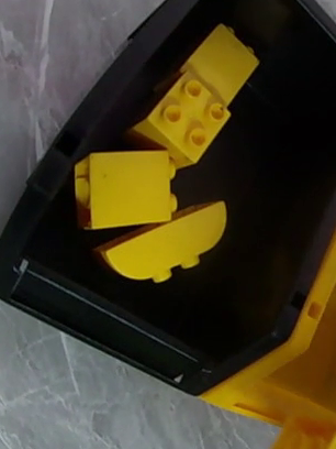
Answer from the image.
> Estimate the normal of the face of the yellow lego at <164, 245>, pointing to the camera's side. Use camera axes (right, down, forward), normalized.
[0.40, -0.02, -0.92]
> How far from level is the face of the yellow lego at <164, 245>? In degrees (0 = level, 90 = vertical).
1°
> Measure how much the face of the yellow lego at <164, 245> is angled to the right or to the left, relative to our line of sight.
23° right
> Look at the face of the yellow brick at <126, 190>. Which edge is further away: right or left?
right
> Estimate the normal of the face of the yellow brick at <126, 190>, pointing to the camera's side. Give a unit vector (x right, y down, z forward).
[0.40, -0.02, -0.92]
